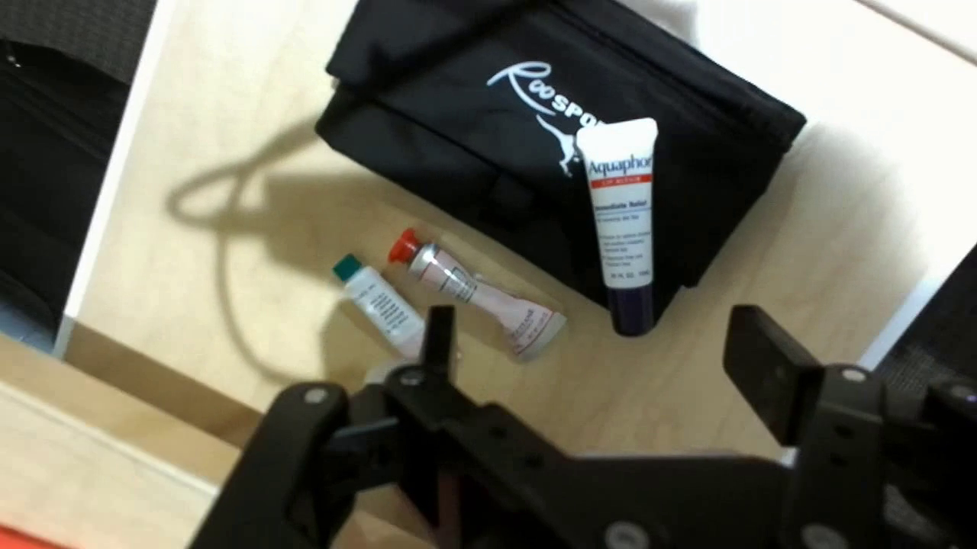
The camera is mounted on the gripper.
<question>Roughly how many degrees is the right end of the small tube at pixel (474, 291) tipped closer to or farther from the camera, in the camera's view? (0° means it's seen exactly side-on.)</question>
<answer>0°.</answer>
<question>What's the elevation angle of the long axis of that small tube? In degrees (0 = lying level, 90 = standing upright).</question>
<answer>1°.</answer>
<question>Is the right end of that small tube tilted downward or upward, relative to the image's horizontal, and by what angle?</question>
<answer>Down by 32°.</answer>
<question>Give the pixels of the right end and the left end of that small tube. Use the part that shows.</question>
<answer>(553, 341) and (395, 242)</answer>
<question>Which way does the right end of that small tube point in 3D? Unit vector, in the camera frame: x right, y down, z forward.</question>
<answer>[0.85, 0.53, 0.00]</answer>
